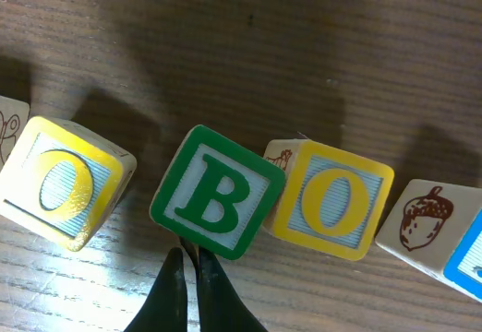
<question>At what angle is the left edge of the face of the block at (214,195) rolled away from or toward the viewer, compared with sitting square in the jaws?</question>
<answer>toward by 8 degrees</answer>
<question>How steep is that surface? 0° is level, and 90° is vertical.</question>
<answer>7 degrees</answer>
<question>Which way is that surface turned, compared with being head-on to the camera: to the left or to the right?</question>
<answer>right</answer>
